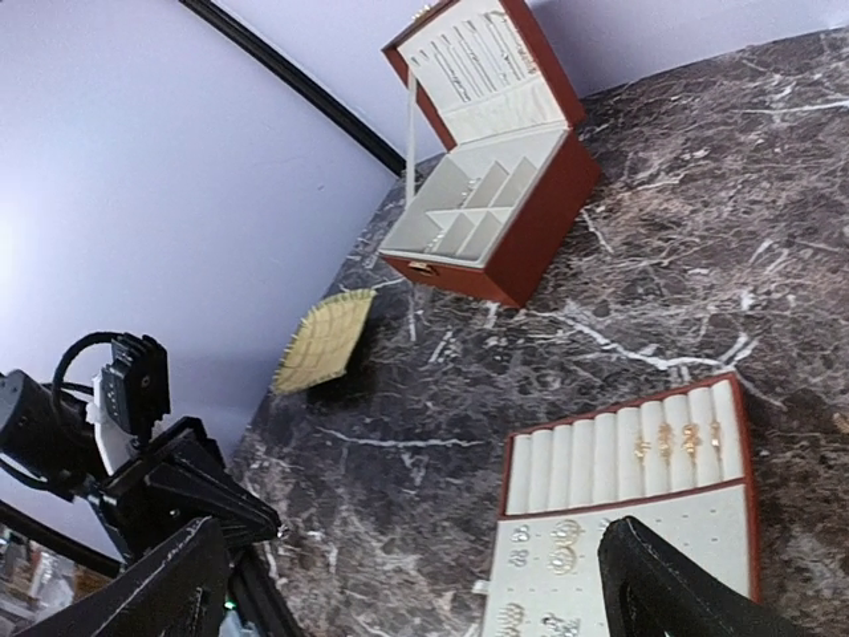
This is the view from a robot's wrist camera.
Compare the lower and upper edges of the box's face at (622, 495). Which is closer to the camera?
The lower edge.
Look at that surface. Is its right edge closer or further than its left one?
Closer.
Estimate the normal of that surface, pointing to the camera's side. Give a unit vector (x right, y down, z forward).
x=-0.68, y=-0.56, z=-0.47
